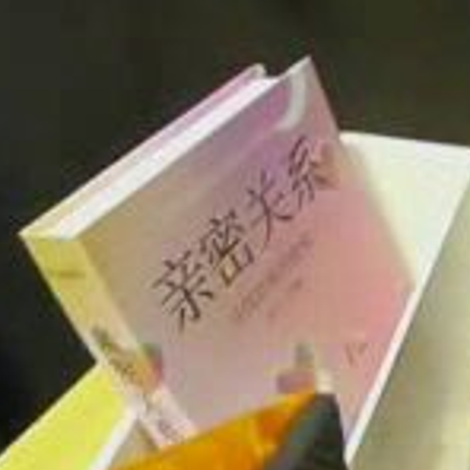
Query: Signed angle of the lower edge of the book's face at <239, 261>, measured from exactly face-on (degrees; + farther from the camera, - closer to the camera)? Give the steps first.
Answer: Normal (right, down, forward): (0.76, 0.04, -0.64)
Result: 5
